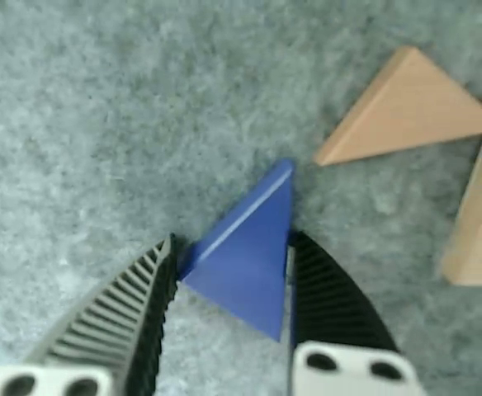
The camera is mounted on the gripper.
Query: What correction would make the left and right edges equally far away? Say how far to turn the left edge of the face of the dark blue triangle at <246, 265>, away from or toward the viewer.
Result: Turn it 8° away from the viewer
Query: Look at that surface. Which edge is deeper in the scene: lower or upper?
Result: Lower
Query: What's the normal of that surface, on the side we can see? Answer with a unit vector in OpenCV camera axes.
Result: [0.11, 0.46, -0.88]
